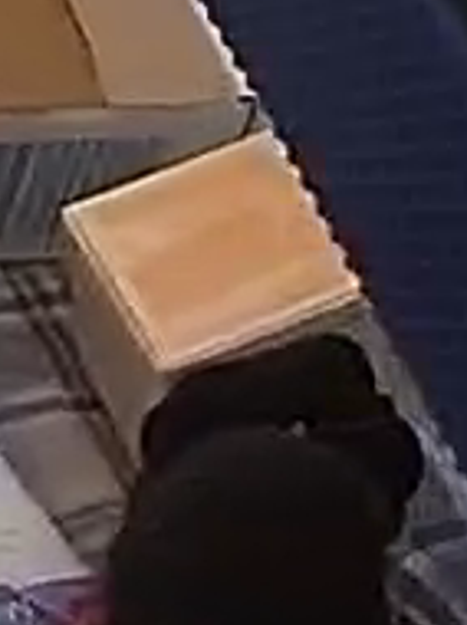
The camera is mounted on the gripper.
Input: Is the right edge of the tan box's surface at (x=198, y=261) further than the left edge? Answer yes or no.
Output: No.
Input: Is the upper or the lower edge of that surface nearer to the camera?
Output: The lower edge.
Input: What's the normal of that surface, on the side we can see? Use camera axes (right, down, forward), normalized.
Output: (-0.11, -0.72, -0.69)
